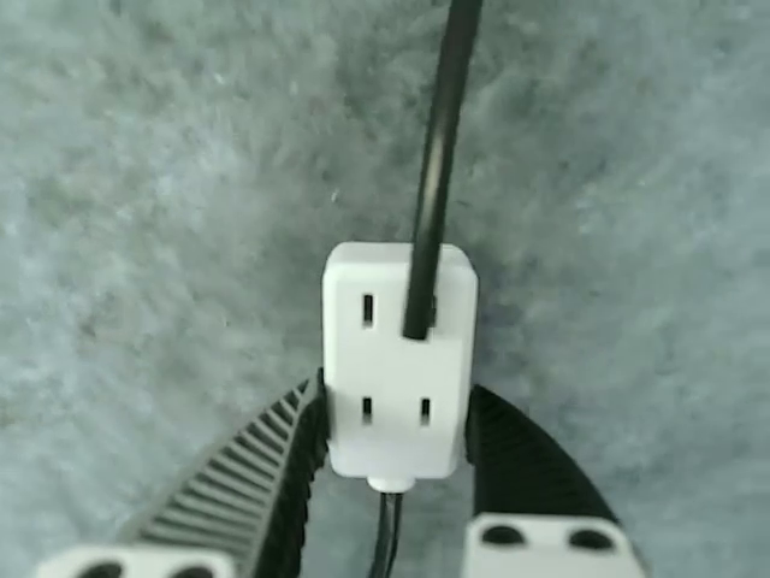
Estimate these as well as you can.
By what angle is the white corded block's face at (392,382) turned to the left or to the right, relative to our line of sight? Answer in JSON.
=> {"direction": "left", "degrees": 5}
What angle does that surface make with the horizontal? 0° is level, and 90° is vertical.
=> 7°
